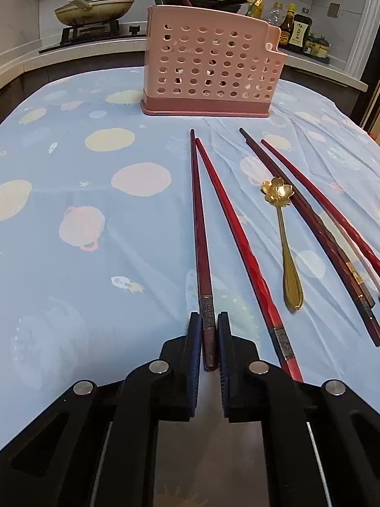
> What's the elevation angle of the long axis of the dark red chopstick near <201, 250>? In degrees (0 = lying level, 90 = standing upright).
0°.
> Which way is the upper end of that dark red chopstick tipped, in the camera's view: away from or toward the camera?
Away.
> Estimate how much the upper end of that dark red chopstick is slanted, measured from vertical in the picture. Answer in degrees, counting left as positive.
5
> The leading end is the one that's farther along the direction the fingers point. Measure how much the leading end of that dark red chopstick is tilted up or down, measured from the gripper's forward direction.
Up by 40°.
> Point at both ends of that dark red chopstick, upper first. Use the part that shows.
<191, 129> and <212, 371>
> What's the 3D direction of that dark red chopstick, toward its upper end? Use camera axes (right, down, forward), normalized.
[-0.04, -0.82, 0.57]
